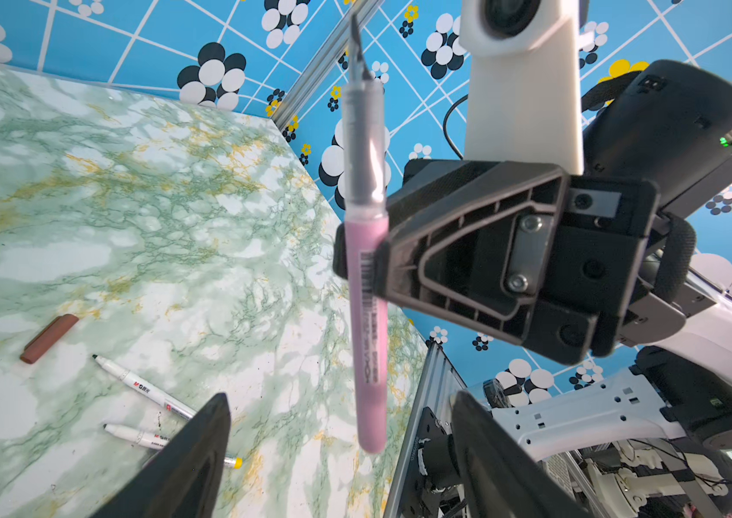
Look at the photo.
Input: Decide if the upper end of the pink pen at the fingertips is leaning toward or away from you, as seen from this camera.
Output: toward
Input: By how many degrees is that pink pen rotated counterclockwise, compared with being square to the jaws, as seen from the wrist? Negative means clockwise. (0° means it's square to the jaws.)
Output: 3
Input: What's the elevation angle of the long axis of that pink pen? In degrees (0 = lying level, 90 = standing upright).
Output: 38 degrees
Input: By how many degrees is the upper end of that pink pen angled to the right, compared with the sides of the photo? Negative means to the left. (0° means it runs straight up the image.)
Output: -1
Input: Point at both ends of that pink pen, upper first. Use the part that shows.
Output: (361, 15) and (372, 453)
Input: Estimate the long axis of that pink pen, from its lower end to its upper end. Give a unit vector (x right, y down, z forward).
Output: x=-0.02, y=-0.94, z=-0.35
